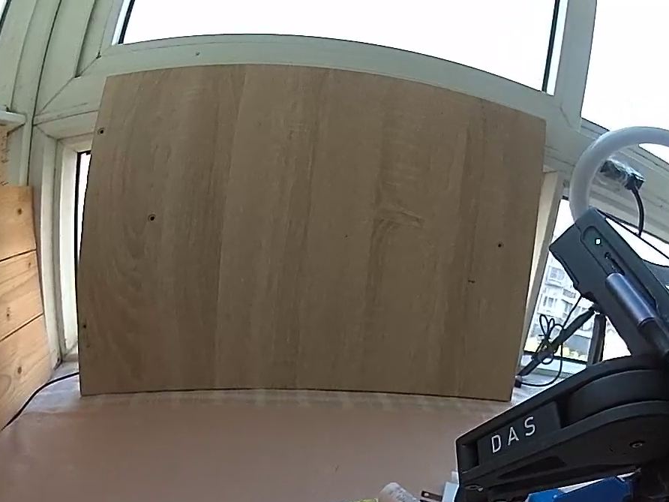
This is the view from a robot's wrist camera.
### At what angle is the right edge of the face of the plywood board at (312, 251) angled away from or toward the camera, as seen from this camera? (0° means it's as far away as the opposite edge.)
5 degrees away

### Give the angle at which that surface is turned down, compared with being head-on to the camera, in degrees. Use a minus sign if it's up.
-5

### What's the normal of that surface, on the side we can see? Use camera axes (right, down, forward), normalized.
[0.14, -0.08, -0.99]

